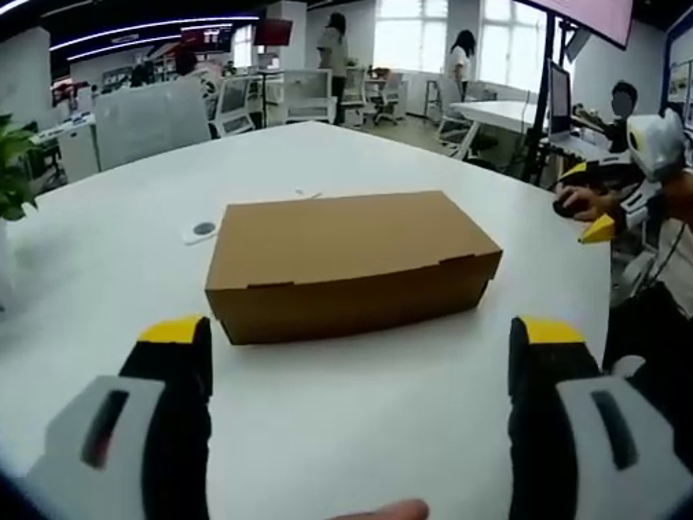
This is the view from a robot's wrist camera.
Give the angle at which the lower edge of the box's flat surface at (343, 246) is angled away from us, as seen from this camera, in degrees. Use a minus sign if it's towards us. -53
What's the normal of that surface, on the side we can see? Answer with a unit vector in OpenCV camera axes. (0.02, -0.77, -0.64)
